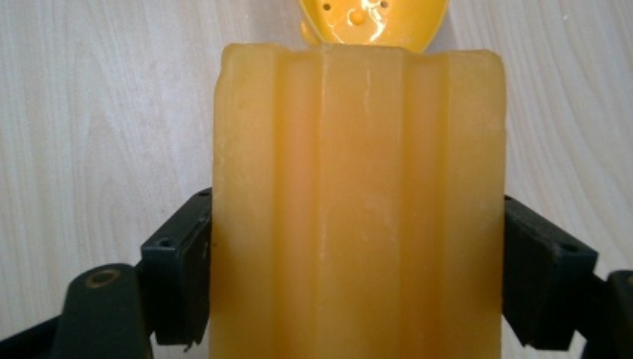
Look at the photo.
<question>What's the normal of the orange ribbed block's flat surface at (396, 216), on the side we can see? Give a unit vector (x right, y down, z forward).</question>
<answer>x=0.08, y=0.02, z=-1.00</answer>
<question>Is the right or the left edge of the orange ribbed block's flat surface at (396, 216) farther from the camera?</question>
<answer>right</answer>
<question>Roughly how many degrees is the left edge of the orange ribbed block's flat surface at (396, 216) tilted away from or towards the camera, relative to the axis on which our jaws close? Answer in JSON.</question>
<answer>{"direction": "towards", "degrees": 4}</answer>
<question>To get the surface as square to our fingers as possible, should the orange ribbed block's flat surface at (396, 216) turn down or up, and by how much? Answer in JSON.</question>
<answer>{"turn": "down", "degrees": 17}</answer>
